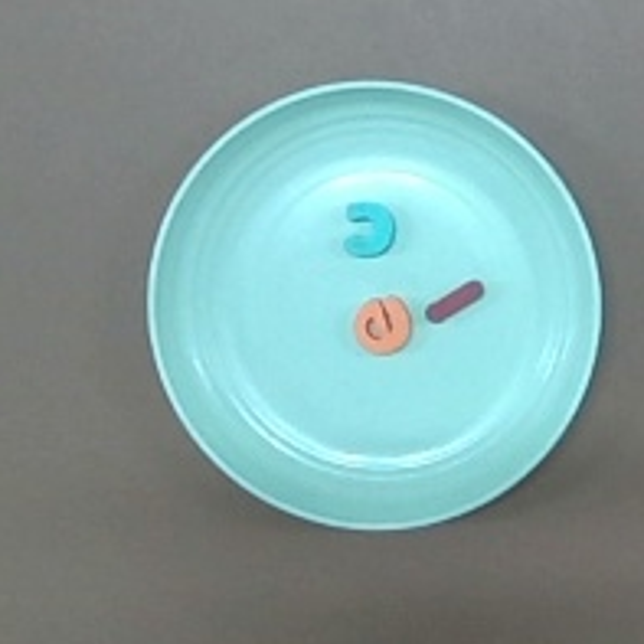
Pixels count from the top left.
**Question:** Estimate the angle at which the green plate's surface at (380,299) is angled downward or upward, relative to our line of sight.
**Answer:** 5° down

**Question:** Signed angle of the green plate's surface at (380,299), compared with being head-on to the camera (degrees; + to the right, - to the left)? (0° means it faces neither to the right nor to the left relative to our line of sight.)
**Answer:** -6

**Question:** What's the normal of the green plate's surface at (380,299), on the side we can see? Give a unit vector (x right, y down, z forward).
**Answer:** (-0.14, 0.11, -0.98)

